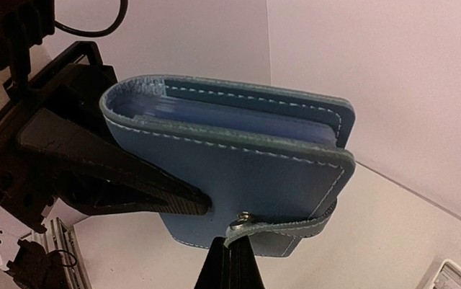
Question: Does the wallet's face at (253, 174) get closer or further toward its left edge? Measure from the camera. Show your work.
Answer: Normal (right, down, forward): [-0.26, 0.73, -0.63]
Result: further

